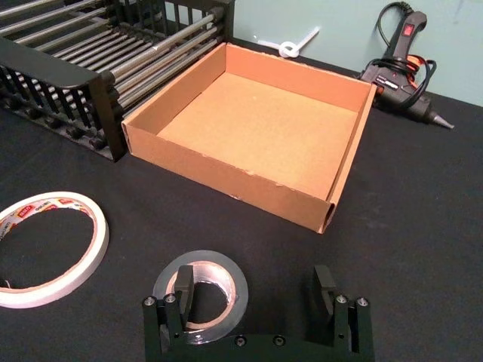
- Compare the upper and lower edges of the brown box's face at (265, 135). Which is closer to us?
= the lower edge
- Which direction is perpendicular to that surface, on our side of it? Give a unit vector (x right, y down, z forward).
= [0.07, -0.67, -0.74]
